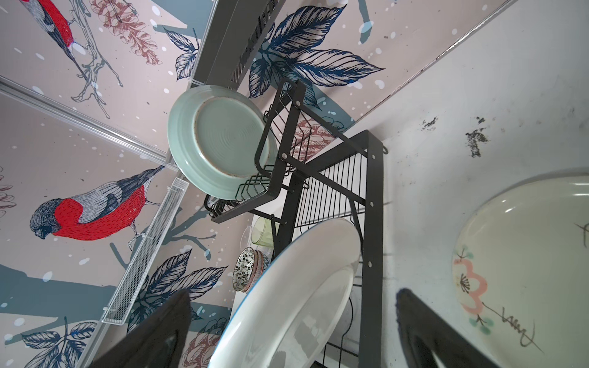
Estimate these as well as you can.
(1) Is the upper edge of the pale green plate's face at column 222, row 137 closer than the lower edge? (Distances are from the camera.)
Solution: No.
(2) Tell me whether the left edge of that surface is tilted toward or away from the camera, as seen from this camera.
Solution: Toward.
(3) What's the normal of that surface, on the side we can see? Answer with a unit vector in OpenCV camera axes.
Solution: x=0.61, y=-0.23, z=-0.76
